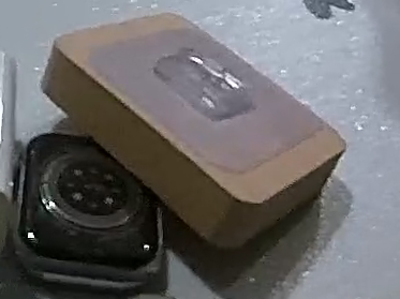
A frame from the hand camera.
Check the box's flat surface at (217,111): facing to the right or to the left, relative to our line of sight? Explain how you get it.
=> Normal (right, down, forward): [0.37, -0.76, -0.54]
Result: Right.
